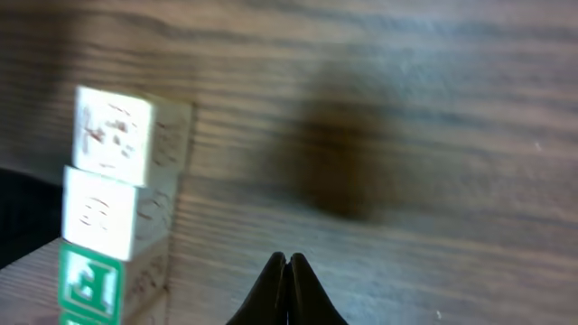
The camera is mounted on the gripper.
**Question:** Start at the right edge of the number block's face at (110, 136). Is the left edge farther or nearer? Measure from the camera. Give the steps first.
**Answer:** Normal (right, down, forward): x=-0.18, y=0.16, z=-0.97
Result: Farther.

